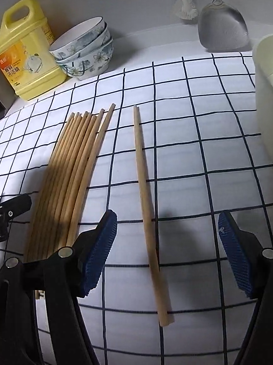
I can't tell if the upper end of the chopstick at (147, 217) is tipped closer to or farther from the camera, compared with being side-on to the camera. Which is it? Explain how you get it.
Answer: Ends: upper (135, 105); lower (166, 326)
Axis, lower to upper (right, down, forward): (-0.09, -0.85, 0.51)
Result: farther
